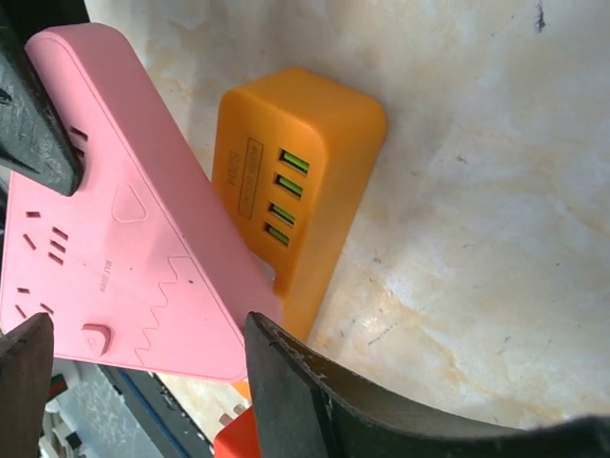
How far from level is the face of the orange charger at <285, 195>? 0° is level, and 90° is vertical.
1 degree
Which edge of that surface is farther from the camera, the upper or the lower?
lower
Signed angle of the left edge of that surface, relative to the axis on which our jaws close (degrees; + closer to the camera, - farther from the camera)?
-51
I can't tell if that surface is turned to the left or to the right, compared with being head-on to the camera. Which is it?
left
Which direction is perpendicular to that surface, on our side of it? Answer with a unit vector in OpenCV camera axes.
(-0.60, 0.40, -0.69)
